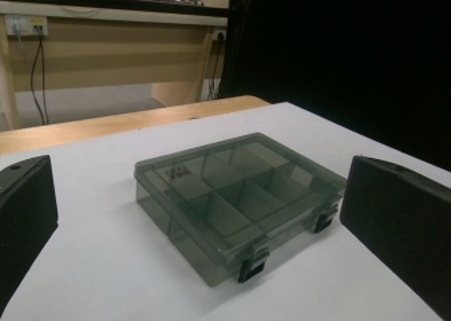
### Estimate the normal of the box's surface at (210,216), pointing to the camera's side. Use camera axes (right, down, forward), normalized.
x=0.21, y=-0.86, z=-0.46

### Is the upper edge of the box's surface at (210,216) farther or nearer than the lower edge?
Farther

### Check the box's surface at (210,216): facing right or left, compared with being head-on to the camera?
Right

